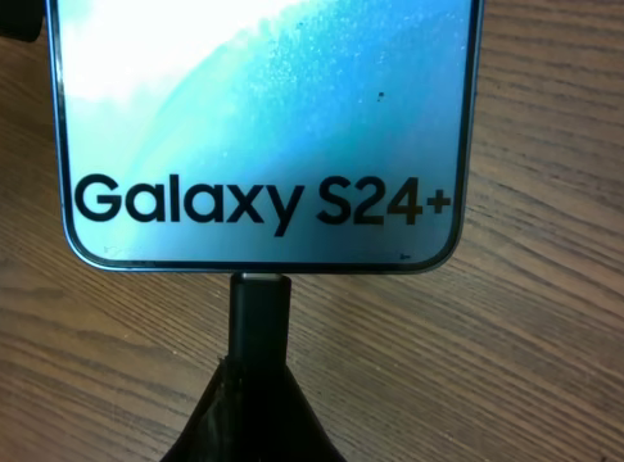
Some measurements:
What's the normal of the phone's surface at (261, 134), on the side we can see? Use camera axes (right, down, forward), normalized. x=0.08, y=0.17, z=-0.98
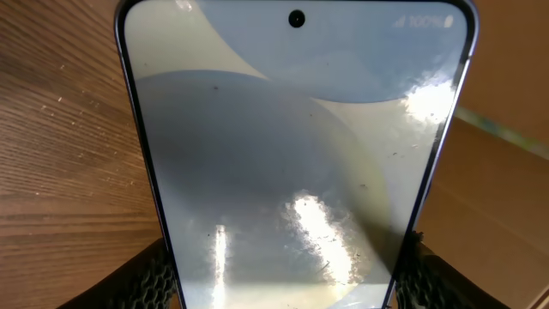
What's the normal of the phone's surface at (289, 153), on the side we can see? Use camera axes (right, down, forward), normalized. x=-0.03, y=0.44, z=-0.90
